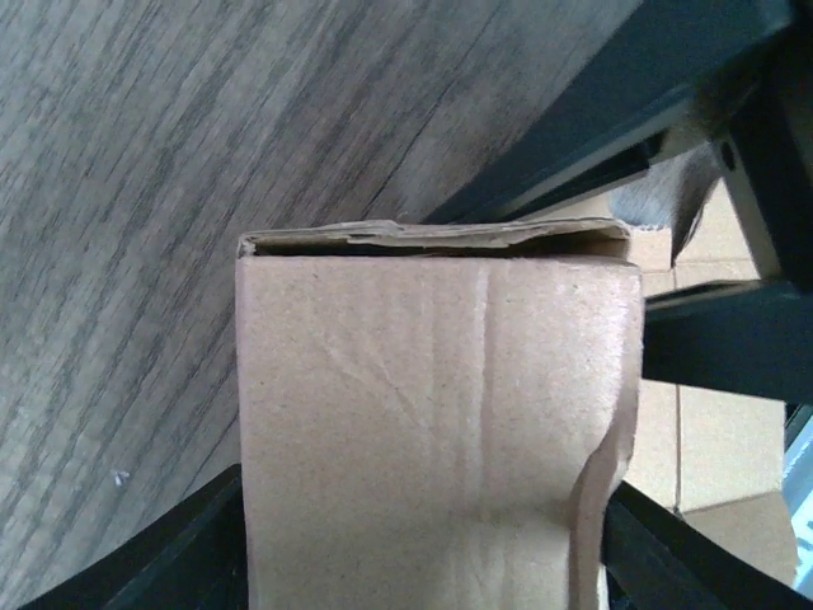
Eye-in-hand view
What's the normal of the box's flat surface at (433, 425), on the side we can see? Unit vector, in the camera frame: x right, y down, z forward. x=0.11, y=0.12, z=-0.99
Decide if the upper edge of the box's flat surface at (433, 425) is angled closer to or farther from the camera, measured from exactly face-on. closer
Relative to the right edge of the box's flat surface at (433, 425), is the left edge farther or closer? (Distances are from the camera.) closer
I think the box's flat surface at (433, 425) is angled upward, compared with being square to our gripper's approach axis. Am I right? yep
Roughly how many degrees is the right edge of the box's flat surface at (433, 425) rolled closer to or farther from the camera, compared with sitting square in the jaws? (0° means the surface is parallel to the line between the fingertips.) 7 deg farther
